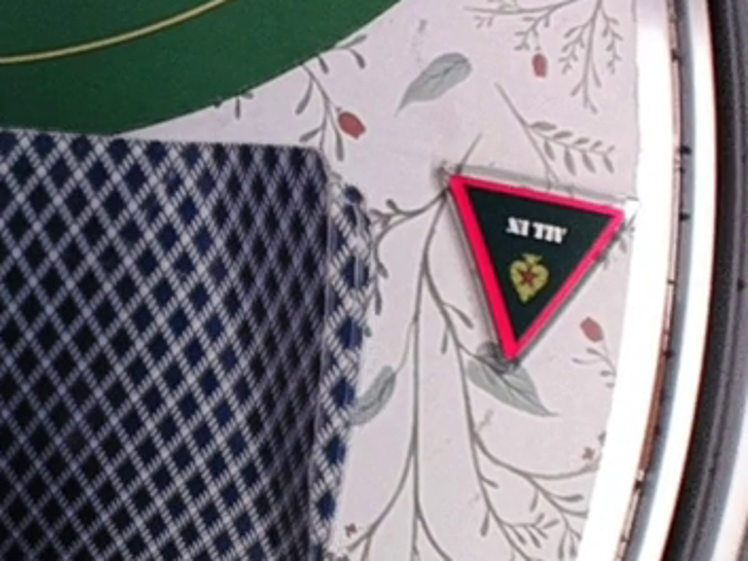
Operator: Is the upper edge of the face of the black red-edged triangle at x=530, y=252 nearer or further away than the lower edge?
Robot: Further away
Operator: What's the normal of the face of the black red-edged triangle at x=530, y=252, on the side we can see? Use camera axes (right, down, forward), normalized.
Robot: (-0.01, -0.13, -0.99)
